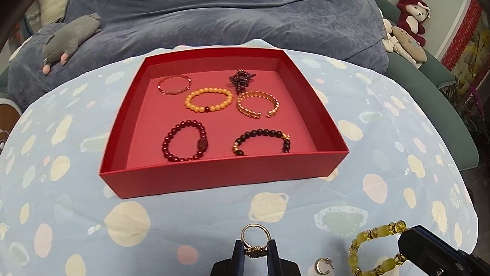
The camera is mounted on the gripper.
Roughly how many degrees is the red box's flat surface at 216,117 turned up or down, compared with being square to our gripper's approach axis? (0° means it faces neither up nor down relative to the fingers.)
41 degrees up
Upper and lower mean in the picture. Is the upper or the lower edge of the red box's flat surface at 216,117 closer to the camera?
lower
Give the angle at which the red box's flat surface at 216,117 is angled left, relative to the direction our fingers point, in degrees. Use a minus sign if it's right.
-9
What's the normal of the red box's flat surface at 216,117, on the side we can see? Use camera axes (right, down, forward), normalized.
[0.10, -0.66, -0.74]
